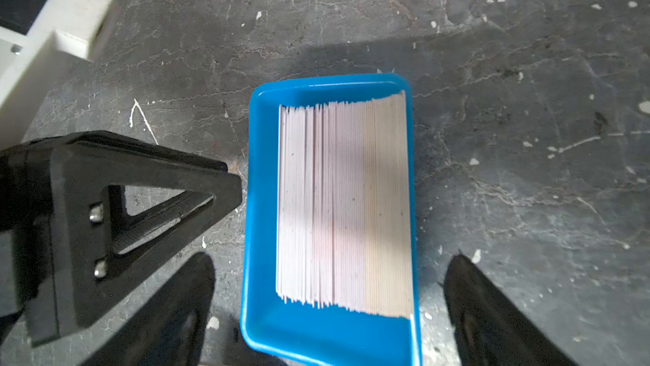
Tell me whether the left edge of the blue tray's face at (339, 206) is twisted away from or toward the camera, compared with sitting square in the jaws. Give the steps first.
Normal (right, down, forward): (-0.41, 0.12, -0.91)
Line between the fingertips: (1.00, 0.01, -0.03)
Result: away

